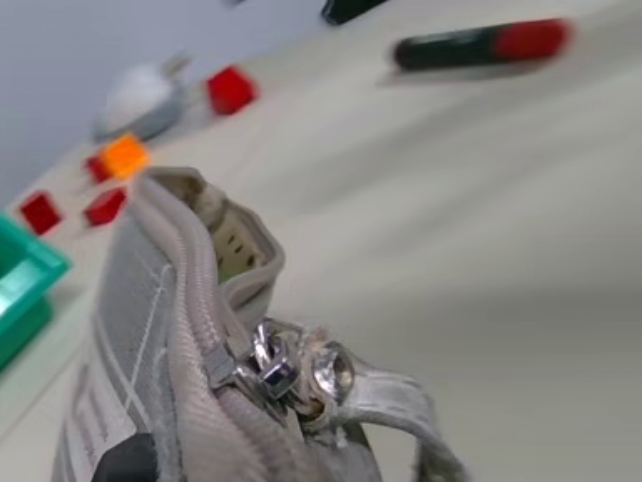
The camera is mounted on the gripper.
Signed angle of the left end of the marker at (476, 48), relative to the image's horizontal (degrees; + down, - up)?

7

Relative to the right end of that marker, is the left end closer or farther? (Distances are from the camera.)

farther

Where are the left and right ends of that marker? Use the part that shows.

(393, 58) and (569, 36)

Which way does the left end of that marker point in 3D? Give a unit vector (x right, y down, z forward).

(-0.55, -0.18, 0.82)

